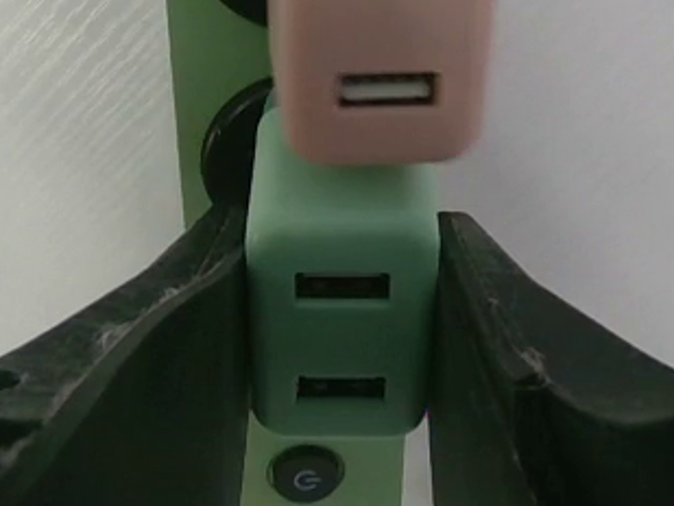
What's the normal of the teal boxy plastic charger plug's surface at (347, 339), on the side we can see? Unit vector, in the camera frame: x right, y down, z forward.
[0.04, 0.58, -0.81]
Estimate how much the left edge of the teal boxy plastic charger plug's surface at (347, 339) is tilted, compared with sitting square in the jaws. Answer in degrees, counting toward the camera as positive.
3
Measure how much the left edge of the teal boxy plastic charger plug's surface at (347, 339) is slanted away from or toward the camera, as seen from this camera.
4 degrees toward
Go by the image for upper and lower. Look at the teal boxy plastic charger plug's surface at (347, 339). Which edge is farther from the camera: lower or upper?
Lower
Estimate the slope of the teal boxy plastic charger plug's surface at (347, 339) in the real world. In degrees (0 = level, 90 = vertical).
7 degrees
